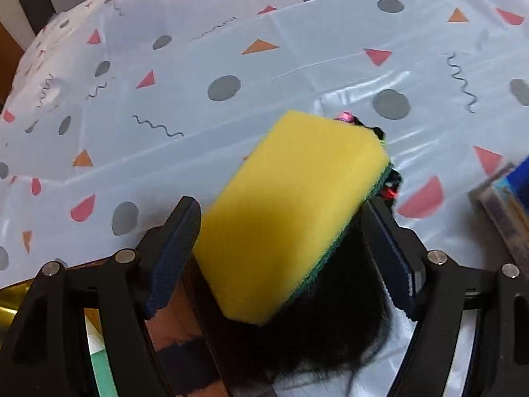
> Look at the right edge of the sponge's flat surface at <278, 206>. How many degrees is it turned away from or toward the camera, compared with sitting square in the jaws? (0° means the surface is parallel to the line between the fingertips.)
26° toward the camera.
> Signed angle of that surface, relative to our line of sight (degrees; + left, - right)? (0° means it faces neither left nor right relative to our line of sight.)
28
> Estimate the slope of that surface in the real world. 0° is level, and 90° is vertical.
16°.
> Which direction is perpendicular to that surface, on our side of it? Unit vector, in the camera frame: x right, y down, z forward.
[-0.47, -0.37, -0.80]
